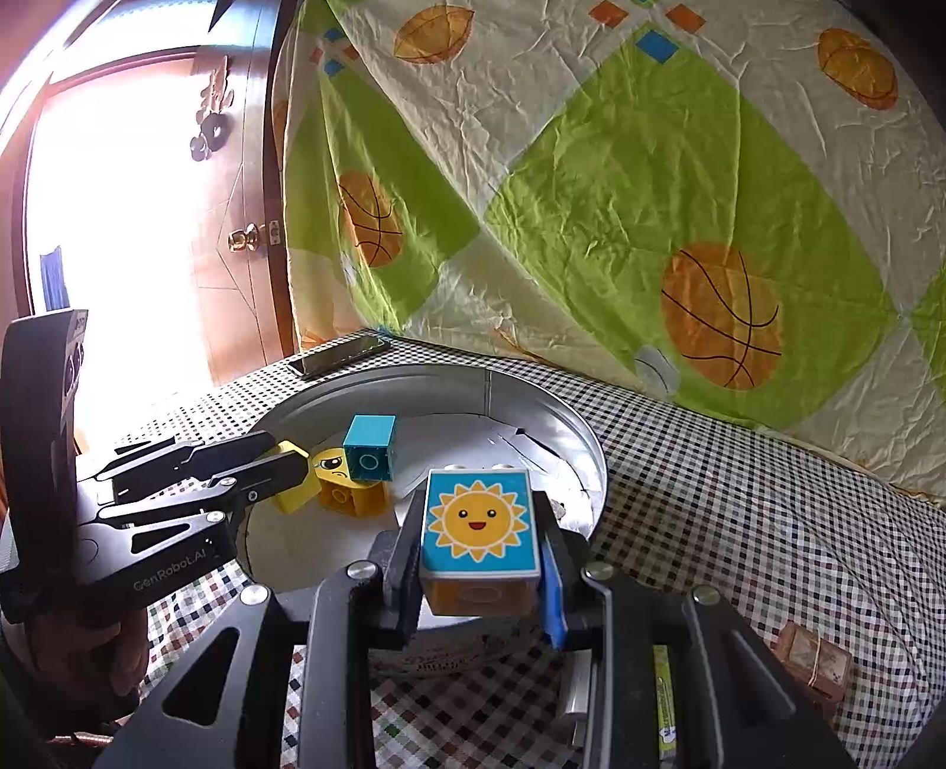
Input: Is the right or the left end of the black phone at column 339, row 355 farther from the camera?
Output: right
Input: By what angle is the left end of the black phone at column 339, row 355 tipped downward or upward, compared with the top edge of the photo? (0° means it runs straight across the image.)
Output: down by 19°
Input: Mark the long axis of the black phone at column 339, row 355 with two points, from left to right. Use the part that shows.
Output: column 290, row 373 and column 389, row 338
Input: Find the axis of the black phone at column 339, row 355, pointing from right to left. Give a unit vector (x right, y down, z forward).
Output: x=-0.72, y=0.33, z=-0.61
